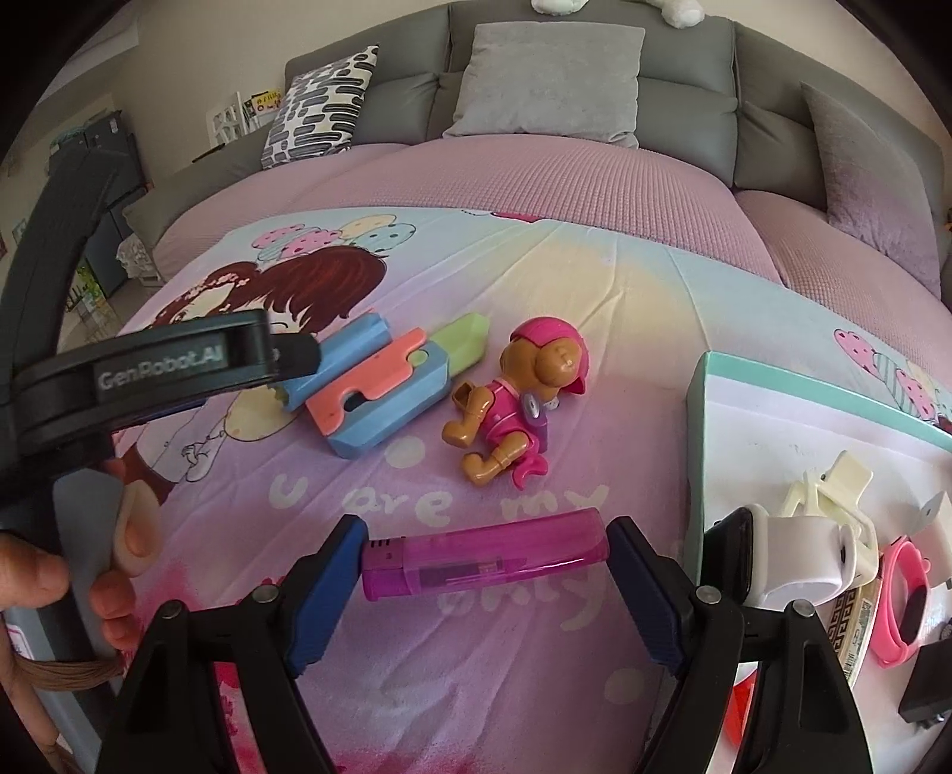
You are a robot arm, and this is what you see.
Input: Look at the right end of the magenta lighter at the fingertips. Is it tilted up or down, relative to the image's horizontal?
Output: Up
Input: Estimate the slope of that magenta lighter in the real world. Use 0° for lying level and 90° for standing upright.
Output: 6 deg
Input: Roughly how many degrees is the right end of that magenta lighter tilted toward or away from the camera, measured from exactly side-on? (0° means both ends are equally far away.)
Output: 5 deg away
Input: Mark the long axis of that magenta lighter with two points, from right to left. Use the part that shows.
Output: (604, 529) and (361, 573)
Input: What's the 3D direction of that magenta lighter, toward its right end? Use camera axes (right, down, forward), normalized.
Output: x=0.98, y=-0.13, z=0.13
